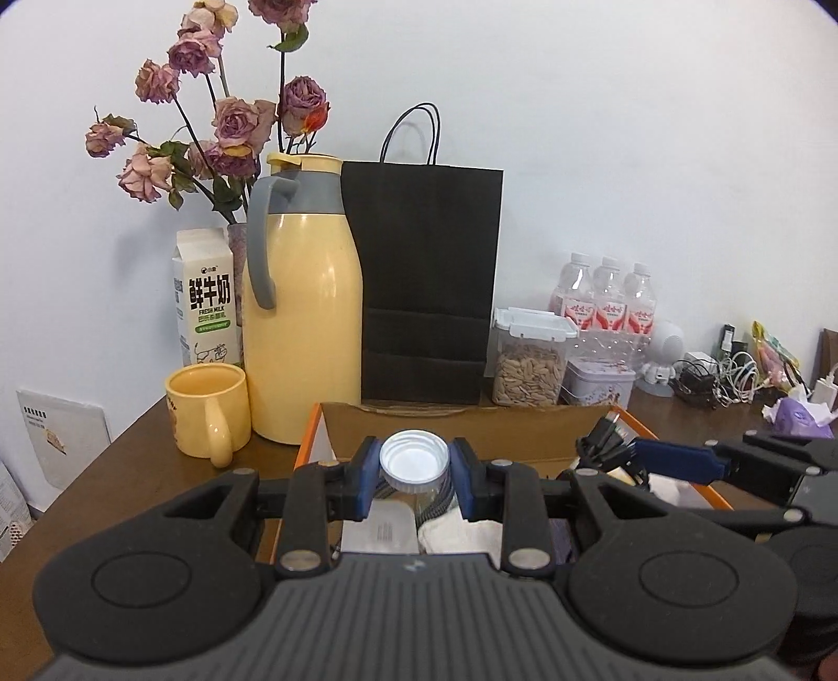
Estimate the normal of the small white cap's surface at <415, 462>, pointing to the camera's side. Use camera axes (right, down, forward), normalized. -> [0.01, -0.79, -0.61]
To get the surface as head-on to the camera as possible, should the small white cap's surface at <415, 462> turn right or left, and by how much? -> turn it 1° left
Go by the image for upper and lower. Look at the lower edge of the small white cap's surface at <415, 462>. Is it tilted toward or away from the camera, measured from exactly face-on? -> toward the camera
